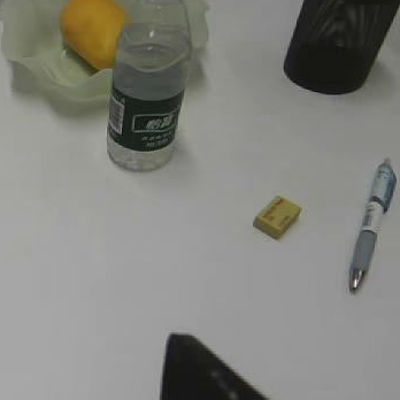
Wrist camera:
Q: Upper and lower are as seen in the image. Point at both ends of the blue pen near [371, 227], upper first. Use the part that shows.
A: [391, 159] and [351, 292]
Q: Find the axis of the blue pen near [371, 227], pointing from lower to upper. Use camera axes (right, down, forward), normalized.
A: [0.34, -0.64, 0.69]
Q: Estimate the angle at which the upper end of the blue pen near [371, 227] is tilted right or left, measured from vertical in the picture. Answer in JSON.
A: {"direction": "right", "degrees": 17}
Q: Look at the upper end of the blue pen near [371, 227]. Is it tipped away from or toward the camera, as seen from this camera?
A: away
